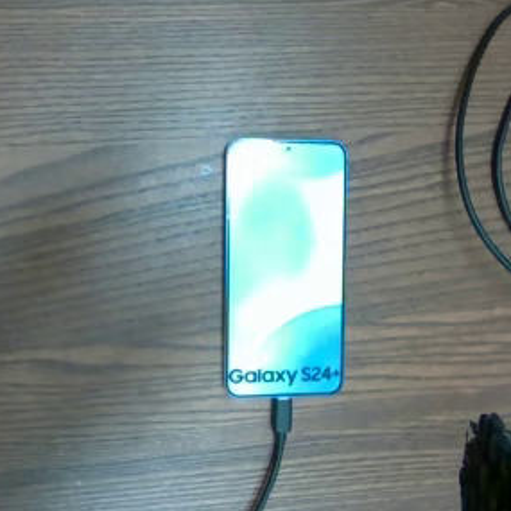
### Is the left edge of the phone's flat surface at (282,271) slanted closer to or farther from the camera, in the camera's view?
closer to the camera

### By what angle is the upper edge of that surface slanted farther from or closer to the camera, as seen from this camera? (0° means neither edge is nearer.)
closer to the camera by 5 degrees

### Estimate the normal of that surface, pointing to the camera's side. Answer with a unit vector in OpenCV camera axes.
x=0.21, y=0.06, z=-0.98

